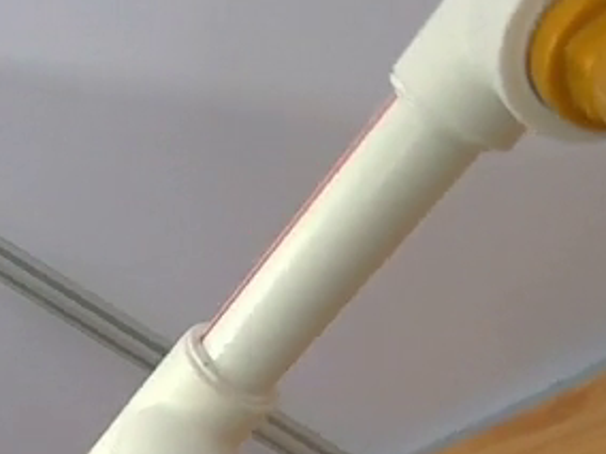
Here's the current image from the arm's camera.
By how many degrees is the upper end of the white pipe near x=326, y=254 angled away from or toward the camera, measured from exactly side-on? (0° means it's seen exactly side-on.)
toward the camera by 19°
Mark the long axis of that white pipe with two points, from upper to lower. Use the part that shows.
x=441, y=118 and x=221, y=378
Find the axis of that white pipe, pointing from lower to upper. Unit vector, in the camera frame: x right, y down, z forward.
x=0.59, y=-0.74, z=-0.31
